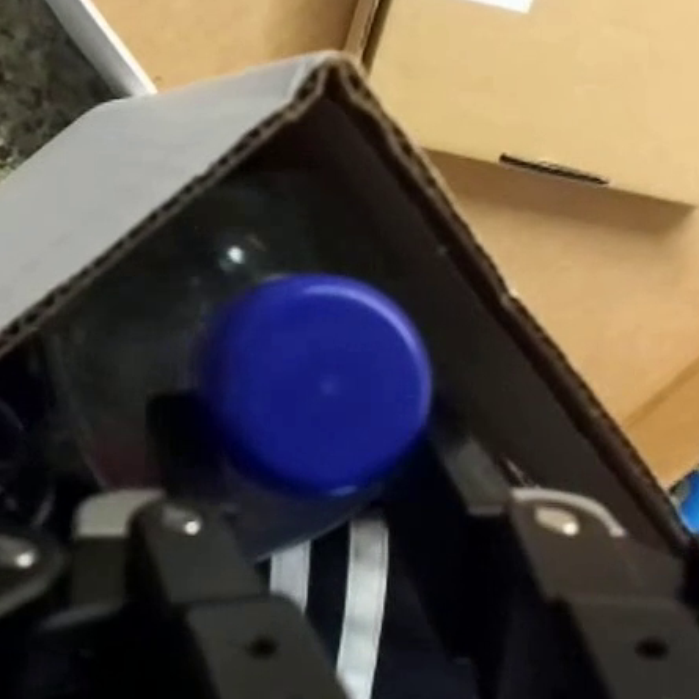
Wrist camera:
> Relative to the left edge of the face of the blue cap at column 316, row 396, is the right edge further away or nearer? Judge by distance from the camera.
further away
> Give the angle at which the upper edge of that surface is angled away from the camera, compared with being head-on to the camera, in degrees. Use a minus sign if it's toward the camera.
-2
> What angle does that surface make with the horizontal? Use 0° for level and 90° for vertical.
14 degrees
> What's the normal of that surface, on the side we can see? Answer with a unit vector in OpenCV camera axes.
x=0.24, y=0.00, z=-0.97
